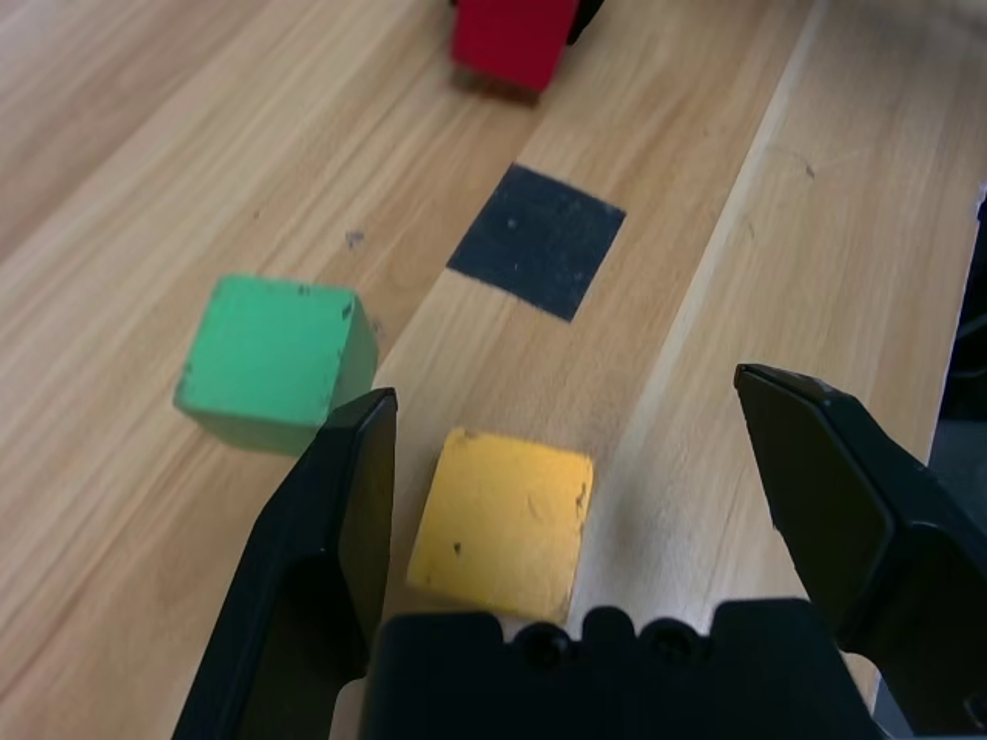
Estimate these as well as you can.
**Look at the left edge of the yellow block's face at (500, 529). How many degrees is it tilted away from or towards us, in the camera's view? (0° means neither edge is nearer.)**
2° towards

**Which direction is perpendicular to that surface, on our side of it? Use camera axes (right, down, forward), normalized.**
x=0.02, y=-0.39, z=-0.92

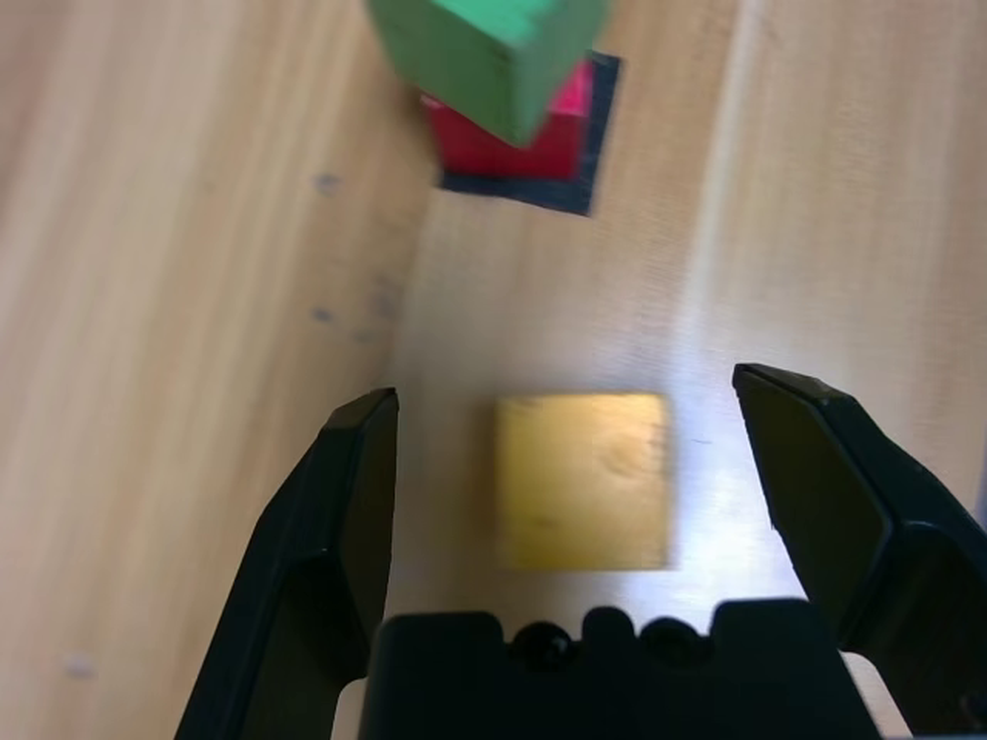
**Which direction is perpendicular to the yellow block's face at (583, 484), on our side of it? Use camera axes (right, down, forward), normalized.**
x=-0.10, y=-0.09, z=-0.99

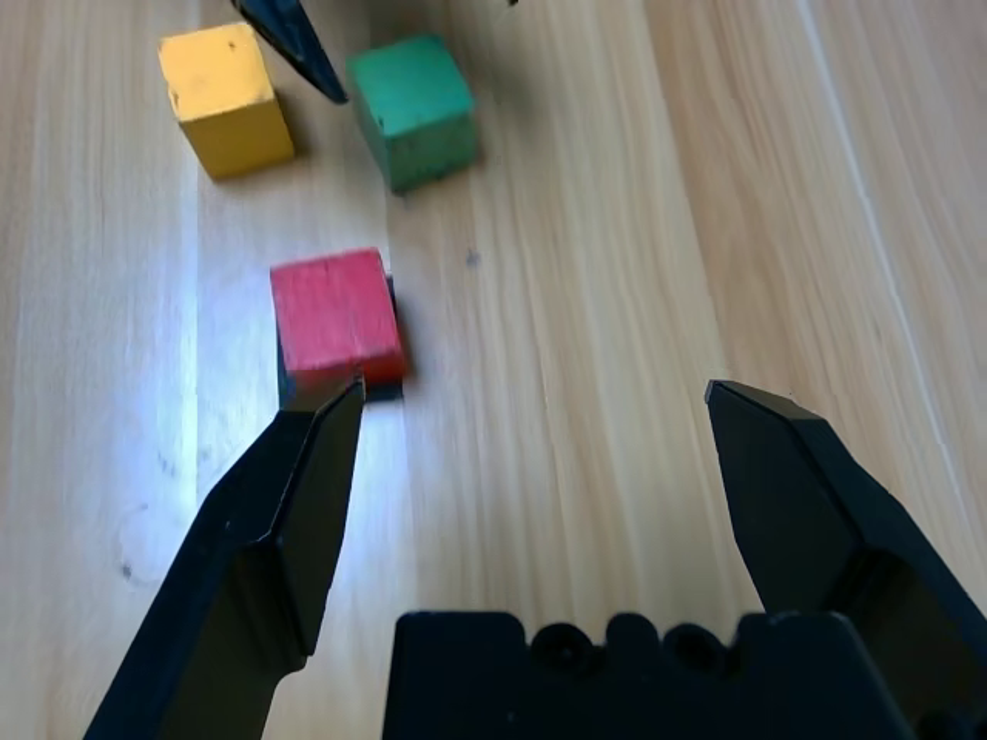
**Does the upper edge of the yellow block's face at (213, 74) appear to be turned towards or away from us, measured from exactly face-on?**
away

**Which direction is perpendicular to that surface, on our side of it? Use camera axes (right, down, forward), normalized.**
x=0.11, y=-0.24, z=-0.96

